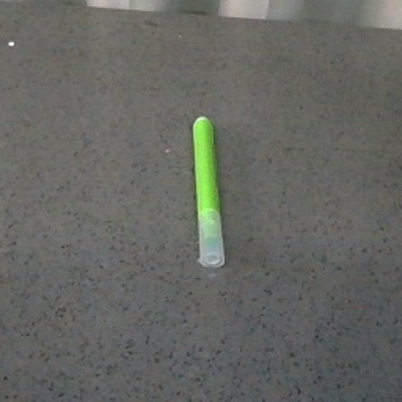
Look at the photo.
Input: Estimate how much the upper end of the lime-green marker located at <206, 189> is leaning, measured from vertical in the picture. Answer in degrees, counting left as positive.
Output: 4
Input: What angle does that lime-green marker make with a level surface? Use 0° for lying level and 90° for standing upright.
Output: 1 deg
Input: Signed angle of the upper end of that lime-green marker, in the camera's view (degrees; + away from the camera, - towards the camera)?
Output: 45
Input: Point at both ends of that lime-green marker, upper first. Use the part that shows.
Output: <202, 116> and <211, 266>
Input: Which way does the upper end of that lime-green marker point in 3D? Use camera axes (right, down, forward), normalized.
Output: x=-0.03, y=-0.73, z=0.69
